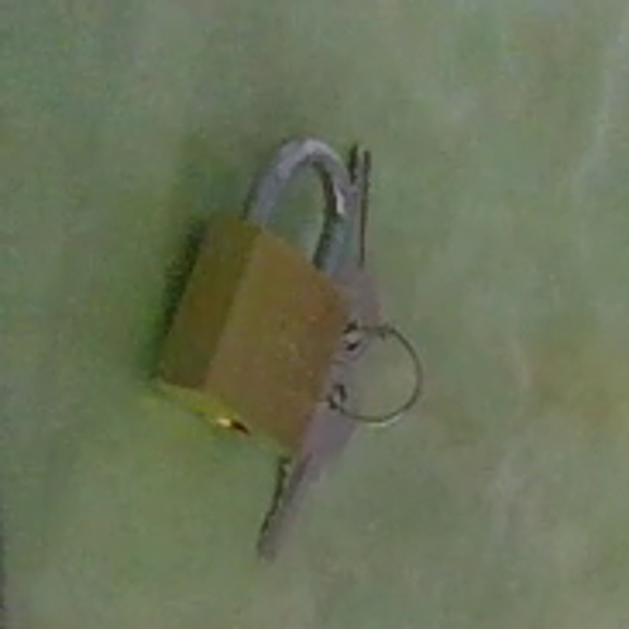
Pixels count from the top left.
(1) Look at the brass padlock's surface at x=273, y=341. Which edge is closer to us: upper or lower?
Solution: Upper
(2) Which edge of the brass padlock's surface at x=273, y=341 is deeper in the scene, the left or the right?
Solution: Right
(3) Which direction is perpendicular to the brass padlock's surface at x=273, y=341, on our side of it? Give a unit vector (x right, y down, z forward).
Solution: [0.81, 0.20, -0.55]
